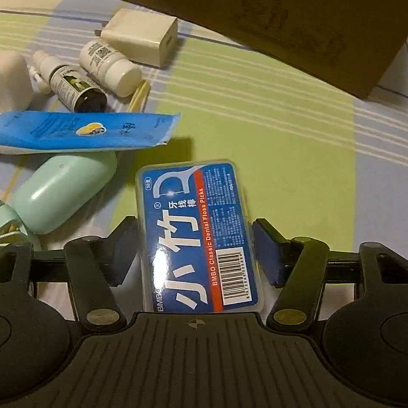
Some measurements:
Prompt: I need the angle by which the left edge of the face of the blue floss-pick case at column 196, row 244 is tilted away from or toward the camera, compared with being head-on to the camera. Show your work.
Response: Normal (right, down, forward): (0.03, -0.36, -0.93)
Result: 0 degrees.

